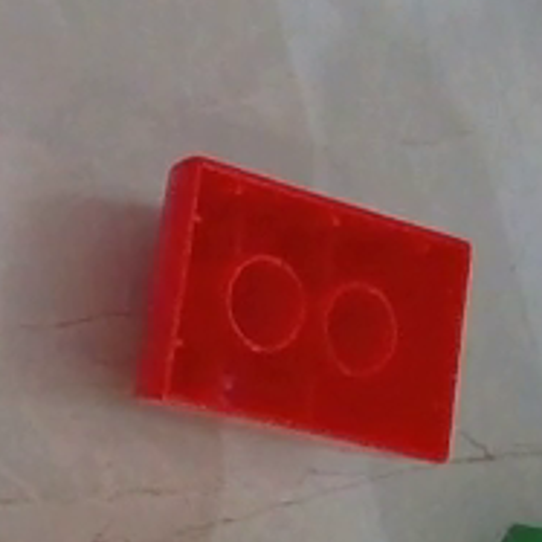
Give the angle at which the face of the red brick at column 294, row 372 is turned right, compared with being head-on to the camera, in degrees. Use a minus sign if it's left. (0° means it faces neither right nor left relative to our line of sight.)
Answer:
39
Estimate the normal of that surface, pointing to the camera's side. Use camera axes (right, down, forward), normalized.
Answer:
[0.61, -0.13, -0.78]
